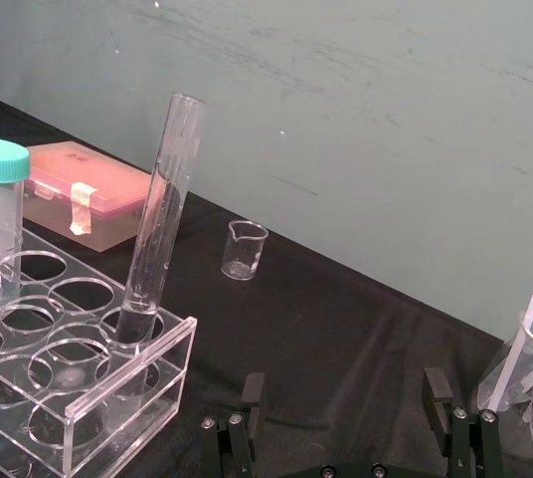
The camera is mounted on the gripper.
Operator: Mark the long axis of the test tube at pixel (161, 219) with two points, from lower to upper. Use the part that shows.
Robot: (132, 344) and (190, 97)
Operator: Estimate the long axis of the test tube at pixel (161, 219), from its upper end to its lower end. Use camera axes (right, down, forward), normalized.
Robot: x=-0.29, y=0.90, z=0.32
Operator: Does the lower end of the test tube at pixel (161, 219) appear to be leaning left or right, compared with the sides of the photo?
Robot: left
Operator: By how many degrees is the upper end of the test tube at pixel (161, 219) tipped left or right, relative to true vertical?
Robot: right by 4°
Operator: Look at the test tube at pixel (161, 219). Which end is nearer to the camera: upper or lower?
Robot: upper
